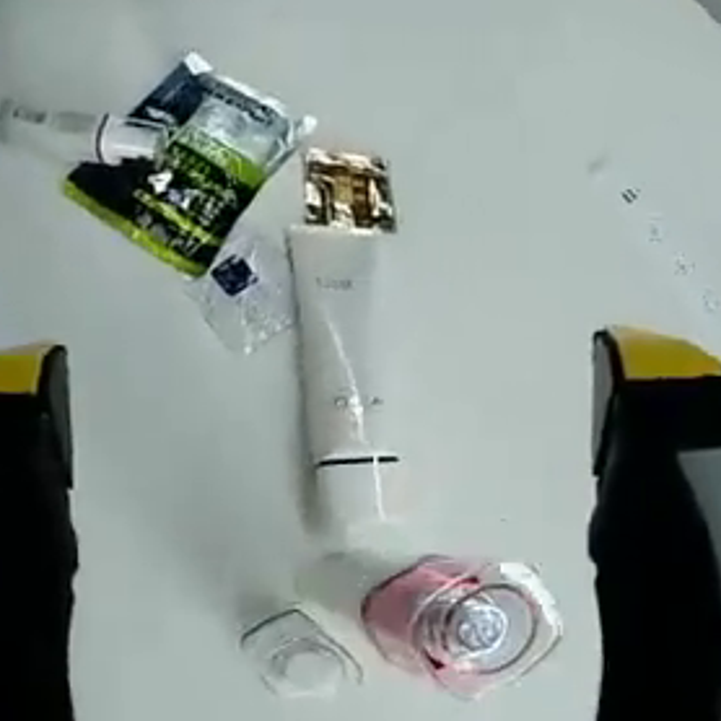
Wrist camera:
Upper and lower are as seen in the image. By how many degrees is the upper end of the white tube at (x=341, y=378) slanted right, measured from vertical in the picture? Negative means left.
-5
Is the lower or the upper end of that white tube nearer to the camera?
lower
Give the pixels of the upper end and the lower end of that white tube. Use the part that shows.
(x=328, y=224) and (x=356, y=529)
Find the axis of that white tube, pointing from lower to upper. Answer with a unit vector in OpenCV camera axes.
(-0.10, -0.91, 0.39)
